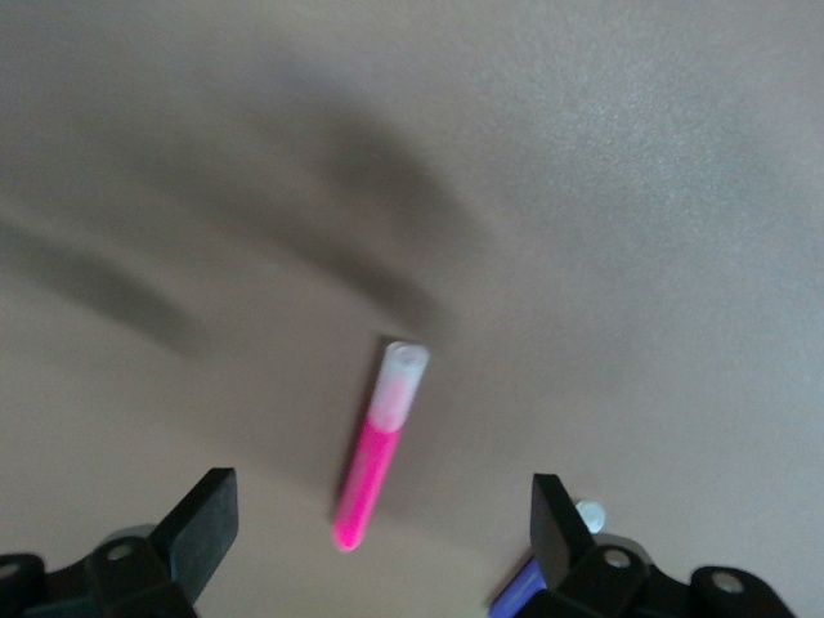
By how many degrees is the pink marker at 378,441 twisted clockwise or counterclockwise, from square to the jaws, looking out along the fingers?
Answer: 18° clockwise
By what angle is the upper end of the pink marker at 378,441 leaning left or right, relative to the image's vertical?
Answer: 18° right
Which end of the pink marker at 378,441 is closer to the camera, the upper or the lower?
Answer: upper
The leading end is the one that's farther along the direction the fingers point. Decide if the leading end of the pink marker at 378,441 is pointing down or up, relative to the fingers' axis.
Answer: down
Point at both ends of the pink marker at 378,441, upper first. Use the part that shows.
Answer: 410,342 and 342,551
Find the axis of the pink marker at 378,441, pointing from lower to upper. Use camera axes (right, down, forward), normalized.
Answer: [0.25, -0.80, -0.54]
